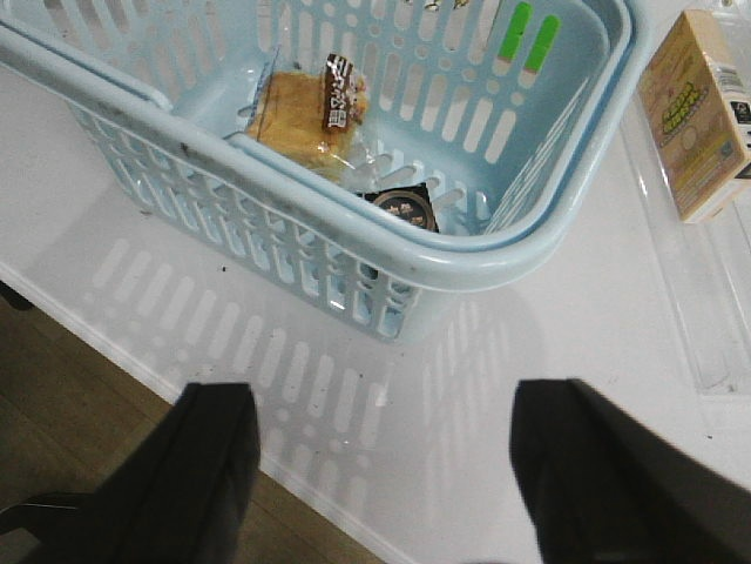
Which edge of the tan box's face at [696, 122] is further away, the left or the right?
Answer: The left edge.
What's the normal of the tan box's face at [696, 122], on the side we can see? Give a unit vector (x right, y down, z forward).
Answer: x=-0.99, y=-0.01, z=-0.12
